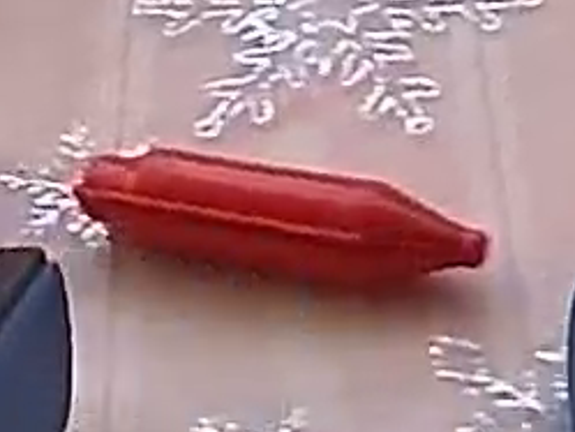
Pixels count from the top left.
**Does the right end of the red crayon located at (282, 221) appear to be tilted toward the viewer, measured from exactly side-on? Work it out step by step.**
Ends: right (487, 254); left (77, 185)
Axis, left to right (right, down, forward): [0.95, 0.16, -0.27]
Result: Yep.

